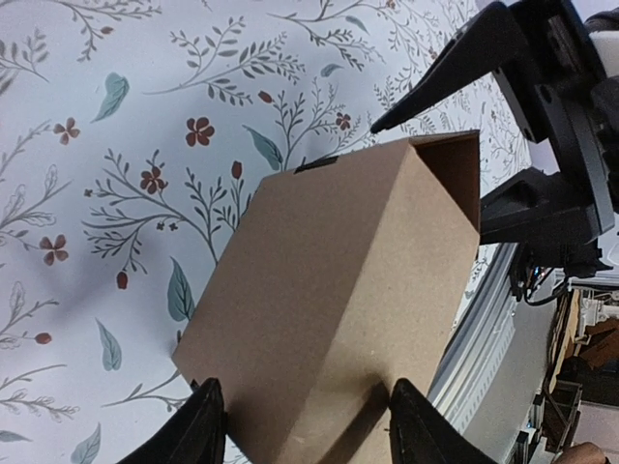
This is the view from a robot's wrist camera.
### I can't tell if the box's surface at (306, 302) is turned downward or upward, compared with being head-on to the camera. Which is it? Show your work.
Normal (right, down, forward): (-0.70, -0.50, -0.51)
Result: up

